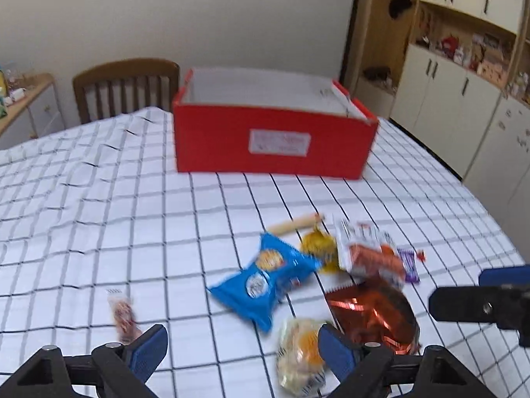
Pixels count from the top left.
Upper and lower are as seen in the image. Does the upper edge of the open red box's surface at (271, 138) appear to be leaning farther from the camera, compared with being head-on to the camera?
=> No.
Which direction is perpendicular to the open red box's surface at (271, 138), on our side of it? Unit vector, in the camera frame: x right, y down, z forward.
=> x=0.10, y=0.68, z=-0.73
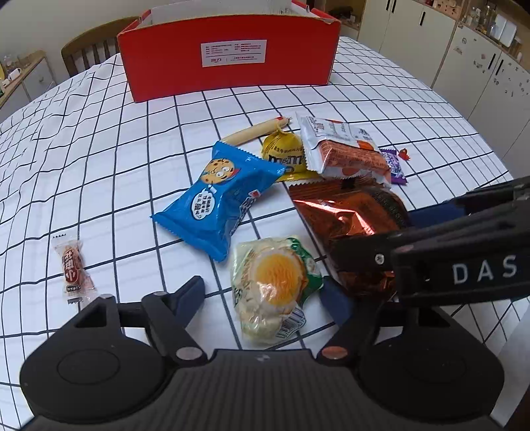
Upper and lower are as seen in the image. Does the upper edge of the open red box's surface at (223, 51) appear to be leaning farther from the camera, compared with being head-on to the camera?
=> No.
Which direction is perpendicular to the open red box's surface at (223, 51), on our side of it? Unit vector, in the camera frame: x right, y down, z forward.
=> x=0.20, y=0.87, z=-0.46
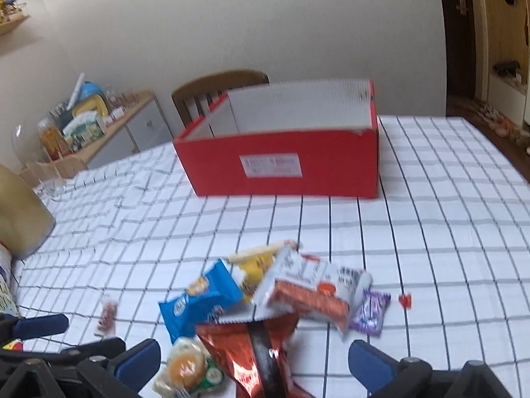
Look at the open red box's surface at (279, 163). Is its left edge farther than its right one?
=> Yes.
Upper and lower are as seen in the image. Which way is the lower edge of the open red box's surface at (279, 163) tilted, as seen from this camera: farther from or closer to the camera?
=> Farther from the camera.
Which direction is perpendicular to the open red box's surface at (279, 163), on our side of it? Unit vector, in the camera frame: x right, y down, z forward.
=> x=-0.27, y=0.68, z=-0.69
